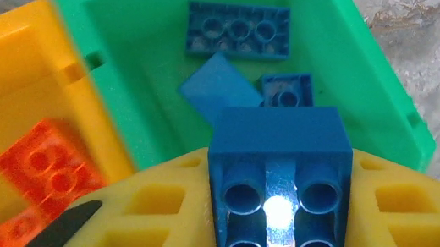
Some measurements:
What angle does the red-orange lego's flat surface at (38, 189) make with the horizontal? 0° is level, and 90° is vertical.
0°

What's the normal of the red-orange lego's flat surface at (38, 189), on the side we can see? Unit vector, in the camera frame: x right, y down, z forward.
(0.03, 0.04, -1.00)

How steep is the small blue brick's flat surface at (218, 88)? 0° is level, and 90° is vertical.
2°

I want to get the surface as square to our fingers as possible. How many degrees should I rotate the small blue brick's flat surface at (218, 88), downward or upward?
Turn it 36° down

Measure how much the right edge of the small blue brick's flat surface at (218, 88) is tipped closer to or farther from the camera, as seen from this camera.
4° farther

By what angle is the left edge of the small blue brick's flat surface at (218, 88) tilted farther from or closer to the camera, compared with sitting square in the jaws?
14° closer

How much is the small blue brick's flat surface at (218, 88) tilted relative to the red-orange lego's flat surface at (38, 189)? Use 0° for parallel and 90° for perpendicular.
2°

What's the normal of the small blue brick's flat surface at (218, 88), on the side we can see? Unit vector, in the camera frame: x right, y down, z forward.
(0.07, 0.04, -1.00)

